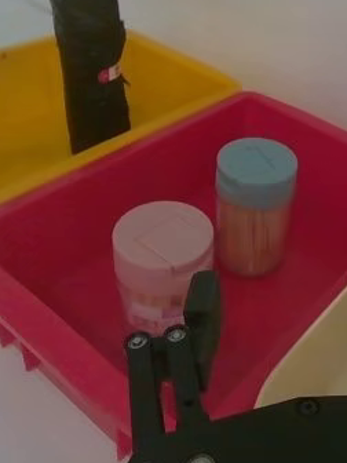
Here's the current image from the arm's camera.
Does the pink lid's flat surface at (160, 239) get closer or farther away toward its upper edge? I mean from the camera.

farther away

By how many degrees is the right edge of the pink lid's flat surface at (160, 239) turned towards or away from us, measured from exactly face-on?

1° towards

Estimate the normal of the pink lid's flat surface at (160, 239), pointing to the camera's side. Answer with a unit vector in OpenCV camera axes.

(0.00, -0.71, -0.71)

